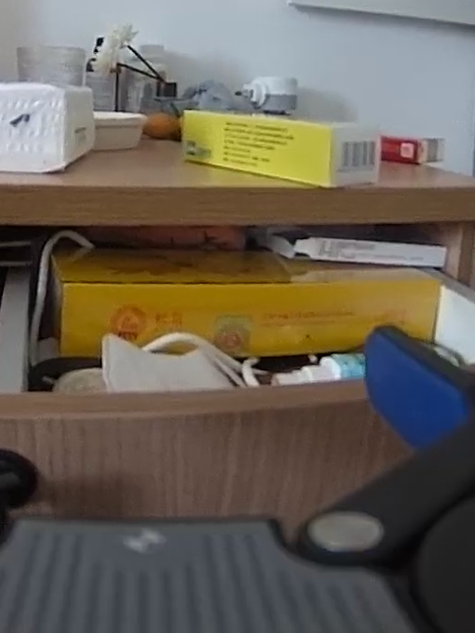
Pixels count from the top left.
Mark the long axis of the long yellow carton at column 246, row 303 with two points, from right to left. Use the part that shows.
column 440, row 314 and column 52, row 285
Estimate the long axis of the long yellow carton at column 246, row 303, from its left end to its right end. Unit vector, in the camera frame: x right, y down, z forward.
x=0.94, y=0.07, z=0.33
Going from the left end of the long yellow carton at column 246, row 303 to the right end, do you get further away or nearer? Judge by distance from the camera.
Further away
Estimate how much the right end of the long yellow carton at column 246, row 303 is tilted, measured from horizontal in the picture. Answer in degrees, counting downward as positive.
4
